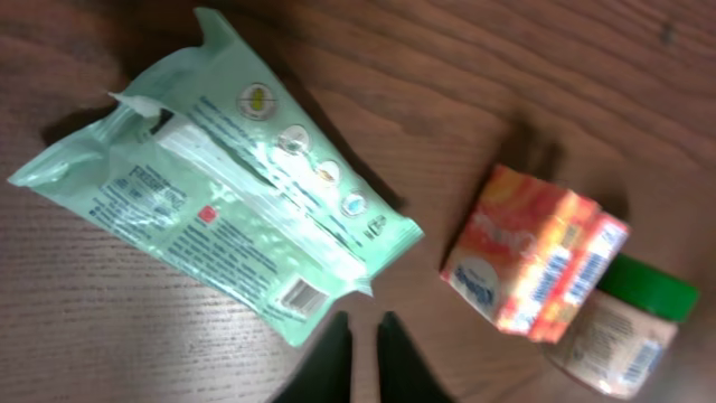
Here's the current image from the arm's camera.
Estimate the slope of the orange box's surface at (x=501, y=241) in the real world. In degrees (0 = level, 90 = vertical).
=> 90 degrees
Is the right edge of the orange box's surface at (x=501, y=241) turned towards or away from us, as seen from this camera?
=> towards us
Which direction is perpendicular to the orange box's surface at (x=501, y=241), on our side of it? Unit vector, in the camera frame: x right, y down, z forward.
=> [-0.82, -0.29, -0.49]
